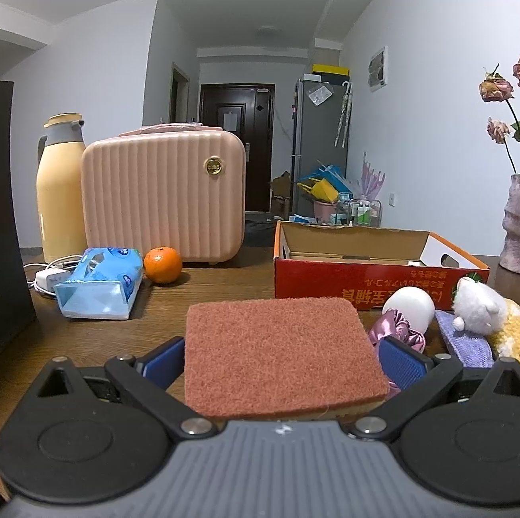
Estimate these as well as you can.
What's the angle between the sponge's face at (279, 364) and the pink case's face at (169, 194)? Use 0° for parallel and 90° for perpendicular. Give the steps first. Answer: Normal (right, down, forward): x=0.07, y=-0.85, z=-0.53
Other normal: x=0.04, y=0.33, z=-0.94
Result: 77 deg
